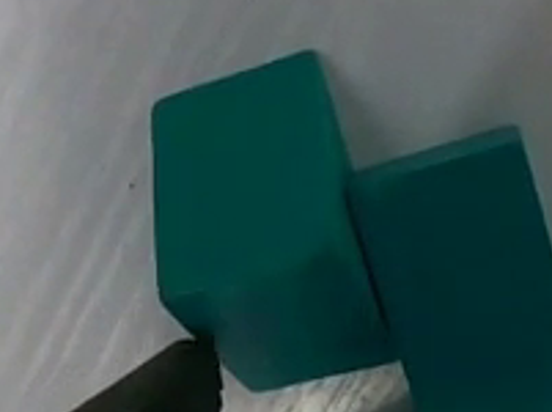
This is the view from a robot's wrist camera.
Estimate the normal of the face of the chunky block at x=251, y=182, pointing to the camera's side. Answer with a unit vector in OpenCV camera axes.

x=-0.37, y=-0.49, z=-0.79

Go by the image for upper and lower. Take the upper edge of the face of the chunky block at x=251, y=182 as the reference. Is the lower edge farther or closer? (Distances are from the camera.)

Closer.

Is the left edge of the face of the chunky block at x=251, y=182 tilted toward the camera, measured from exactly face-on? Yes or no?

No.

